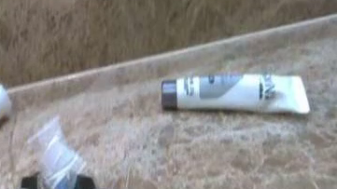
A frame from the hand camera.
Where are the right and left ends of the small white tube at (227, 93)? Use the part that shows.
(309, 94) and (161, 93)
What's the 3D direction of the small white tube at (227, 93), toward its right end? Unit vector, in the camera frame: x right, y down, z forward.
[1.00, 0.00, -0.01]
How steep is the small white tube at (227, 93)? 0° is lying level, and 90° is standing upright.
26°
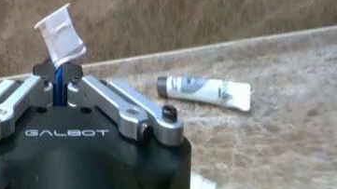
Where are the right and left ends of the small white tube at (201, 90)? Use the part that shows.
(251, 99) and (157, 83)
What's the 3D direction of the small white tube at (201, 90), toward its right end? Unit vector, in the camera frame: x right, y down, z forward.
[0.98, 0.09, -0.17]
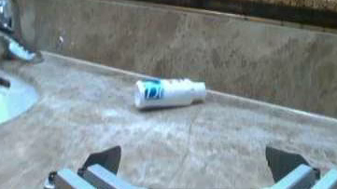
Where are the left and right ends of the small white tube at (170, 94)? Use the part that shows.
(134, 95) and (206, 92)
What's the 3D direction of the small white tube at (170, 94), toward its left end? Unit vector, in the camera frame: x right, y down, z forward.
[-0.90, 0.03, -0.43]
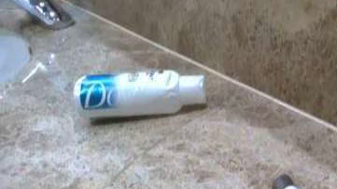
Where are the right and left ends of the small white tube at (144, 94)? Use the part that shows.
(204, 90) and (73, 98)
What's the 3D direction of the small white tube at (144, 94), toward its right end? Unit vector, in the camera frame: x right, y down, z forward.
[0.98, -0.07, -0.19]
